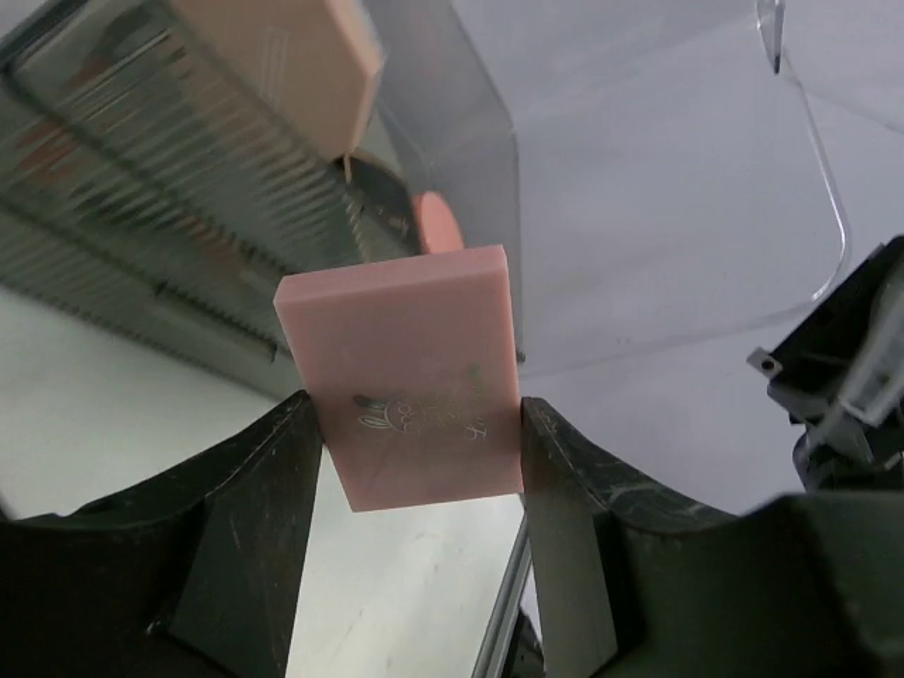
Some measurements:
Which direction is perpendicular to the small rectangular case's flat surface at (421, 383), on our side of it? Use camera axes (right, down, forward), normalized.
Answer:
x=0.02, y=0.53, z=-0.85
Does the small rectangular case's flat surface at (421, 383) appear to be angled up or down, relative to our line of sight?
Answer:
down
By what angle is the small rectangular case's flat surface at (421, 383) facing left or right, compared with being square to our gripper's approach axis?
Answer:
right by 1 degree
